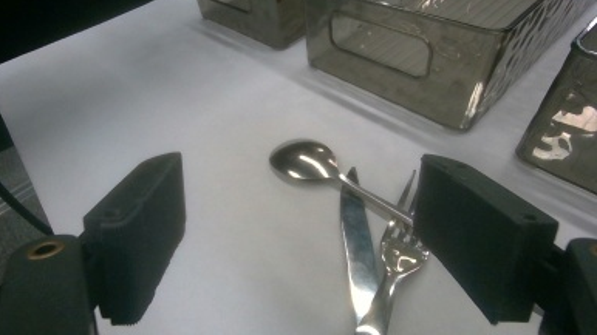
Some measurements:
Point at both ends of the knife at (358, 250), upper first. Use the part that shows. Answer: (350, 186) and (367, 321)
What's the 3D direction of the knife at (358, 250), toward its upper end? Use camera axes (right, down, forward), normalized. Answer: (0.01, -0.75, 0.67)
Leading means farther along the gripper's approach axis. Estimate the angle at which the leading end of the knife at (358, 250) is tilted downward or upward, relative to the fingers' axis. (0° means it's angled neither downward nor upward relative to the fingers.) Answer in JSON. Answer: {"direction": "up", "degrees": 27}
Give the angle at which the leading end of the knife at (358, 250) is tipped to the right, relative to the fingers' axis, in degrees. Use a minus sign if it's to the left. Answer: 4
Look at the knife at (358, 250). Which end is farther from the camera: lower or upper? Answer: the upper end
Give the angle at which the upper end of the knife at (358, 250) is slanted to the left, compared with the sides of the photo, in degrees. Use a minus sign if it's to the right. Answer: 7
